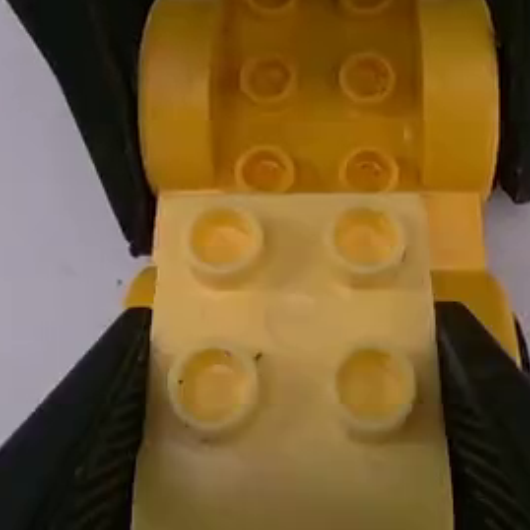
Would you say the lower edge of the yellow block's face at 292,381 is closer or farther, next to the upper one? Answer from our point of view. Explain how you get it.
Normal (right, down, forward): (-0.07, -0.34, -0.94)
Result: closer
